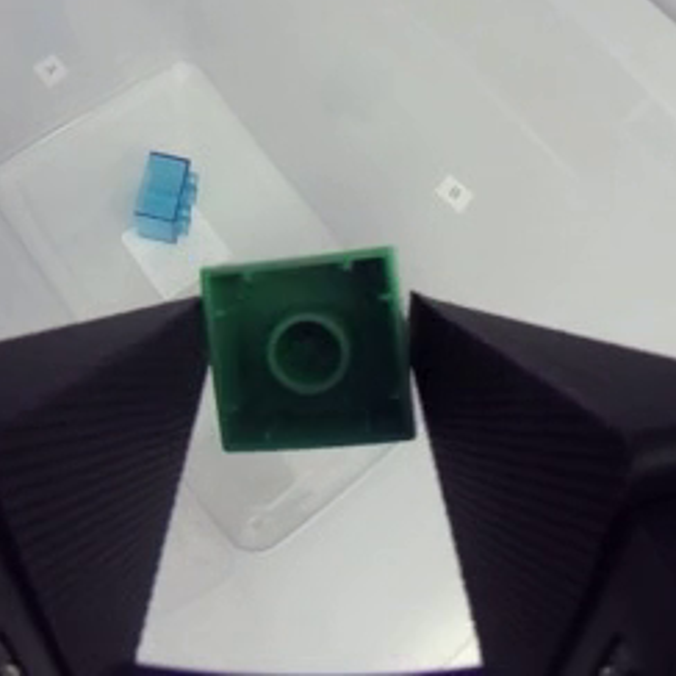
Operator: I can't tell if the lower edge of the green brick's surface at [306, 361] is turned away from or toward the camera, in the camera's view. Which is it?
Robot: away
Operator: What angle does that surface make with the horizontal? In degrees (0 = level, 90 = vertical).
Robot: 27°
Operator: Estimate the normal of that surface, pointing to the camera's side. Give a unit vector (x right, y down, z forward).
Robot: [0.01, 0.24, -0.97]
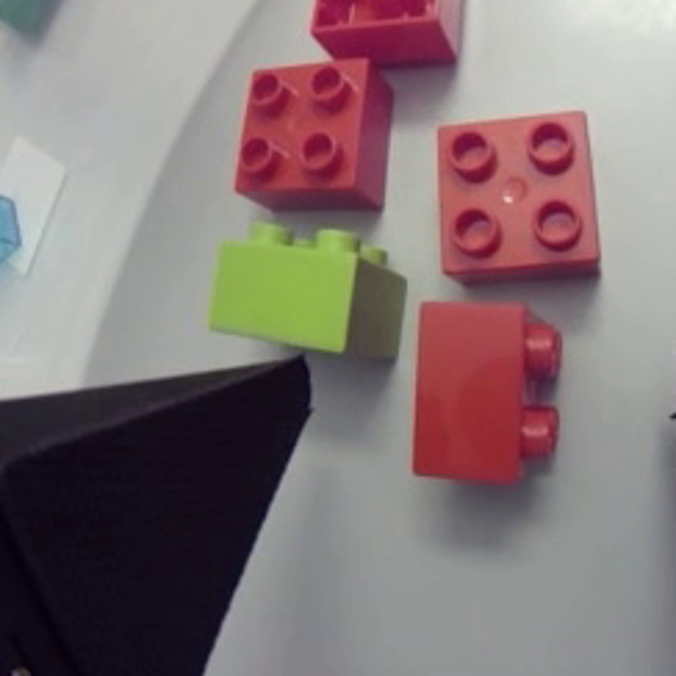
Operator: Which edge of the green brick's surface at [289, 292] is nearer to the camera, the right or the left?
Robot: right
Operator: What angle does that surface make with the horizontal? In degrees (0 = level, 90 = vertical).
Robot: 2°
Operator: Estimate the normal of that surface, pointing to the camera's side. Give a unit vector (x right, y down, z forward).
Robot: [-0.38, -0.06, -0.92]
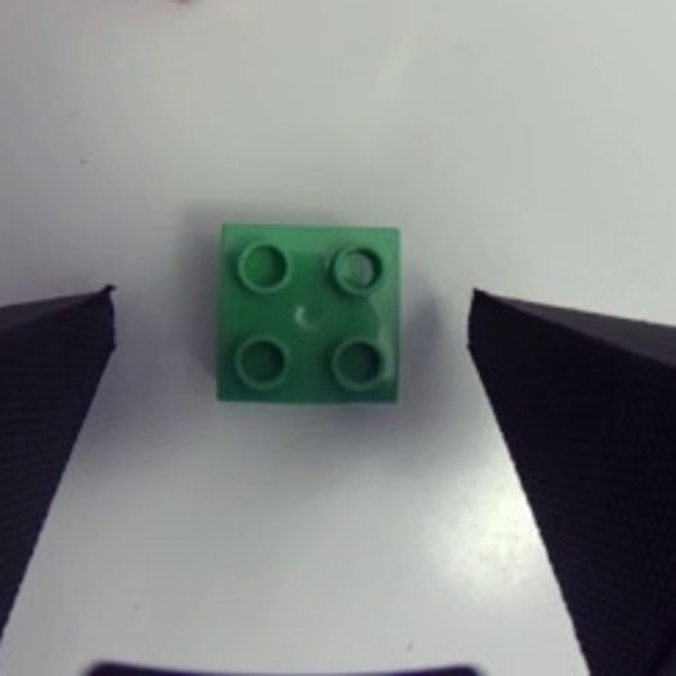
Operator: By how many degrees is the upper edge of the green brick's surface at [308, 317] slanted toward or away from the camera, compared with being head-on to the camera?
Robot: toward by 1°
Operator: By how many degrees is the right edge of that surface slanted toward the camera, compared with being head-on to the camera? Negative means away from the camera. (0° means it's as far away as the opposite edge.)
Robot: -1
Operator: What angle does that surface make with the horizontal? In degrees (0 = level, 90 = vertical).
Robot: 3°
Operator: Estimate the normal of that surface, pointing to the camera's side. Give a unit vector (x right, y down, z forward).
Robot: [0.06, 0.04, -1.00]
